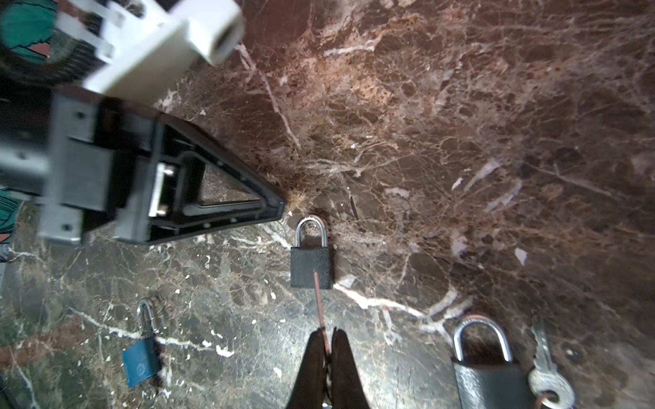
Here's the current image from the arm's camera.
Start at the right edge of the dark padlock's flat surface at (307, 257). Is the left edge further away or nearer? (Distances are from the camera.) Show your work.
Normal (right, down, forward): [-0.37, -0.04, -0.93]
Result: further away

